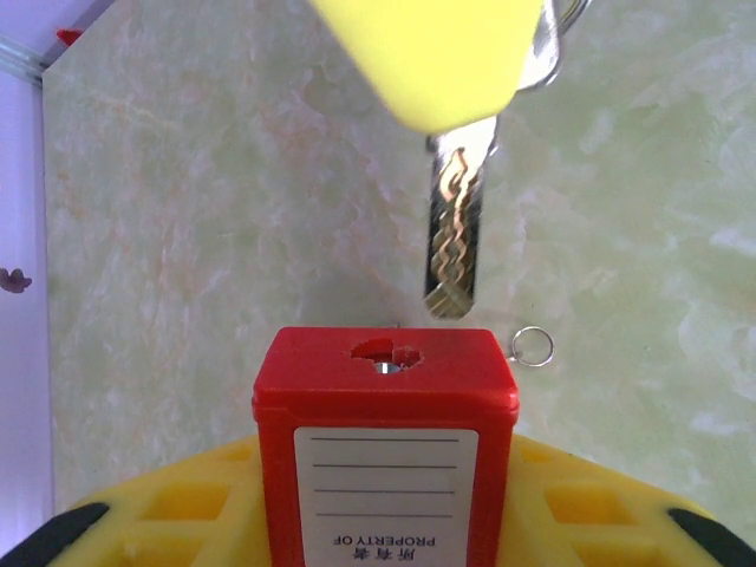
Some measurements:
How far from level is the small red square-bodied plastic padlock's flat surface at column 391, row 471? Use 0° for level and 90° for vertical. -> 38 deg
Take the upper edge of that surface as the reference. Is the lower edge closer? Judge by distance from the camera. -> no
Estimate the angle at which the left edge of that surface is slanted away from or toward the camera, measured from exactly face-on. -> 0 deg
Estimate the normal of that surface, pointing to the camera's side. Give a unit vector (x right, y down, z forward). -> x=-0.03, y=0.31, z=-0.95
